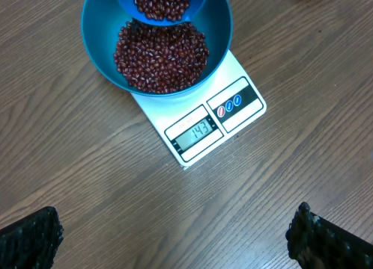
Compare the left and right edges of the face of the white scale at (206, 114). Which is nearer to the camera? The left edge
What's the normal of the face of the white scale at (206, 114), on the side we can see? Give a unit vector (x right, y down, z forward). (0.12, 0.00, -0.99)
